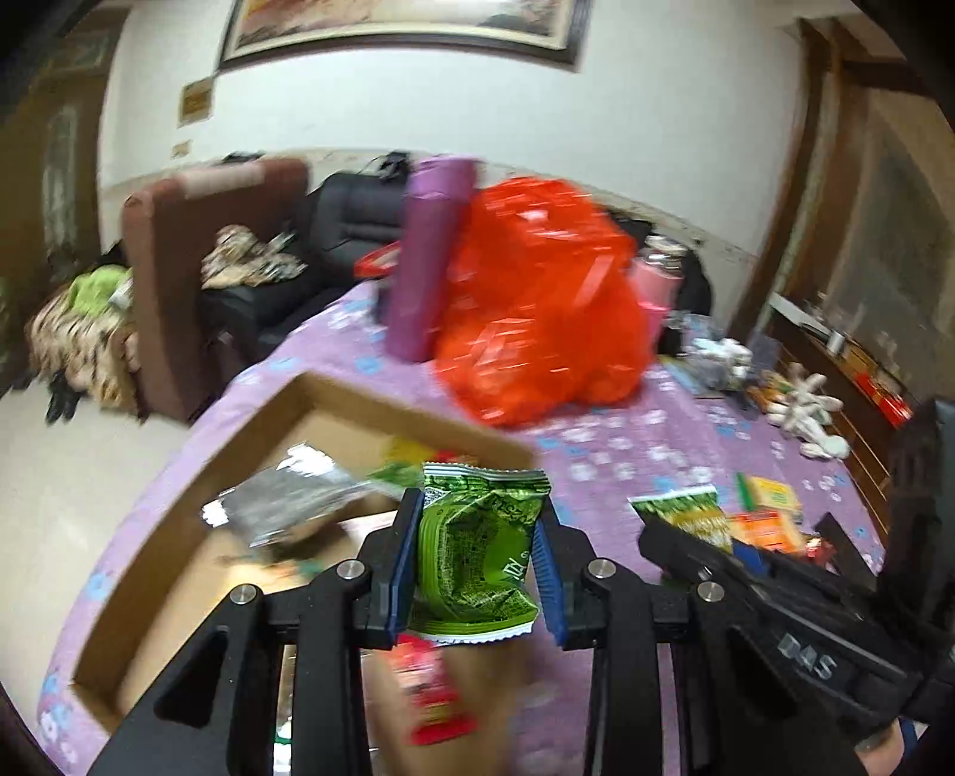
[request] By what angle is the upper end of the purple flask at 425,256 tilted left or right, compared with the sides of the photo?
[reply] Right by 12 deg.
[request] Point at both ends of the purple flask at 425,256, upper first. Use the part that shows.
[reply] 449,153 and 406,362
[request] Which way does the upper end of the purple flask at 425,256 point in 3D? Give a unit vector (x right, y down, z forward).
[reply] (0.23, -0.88, -0.42)
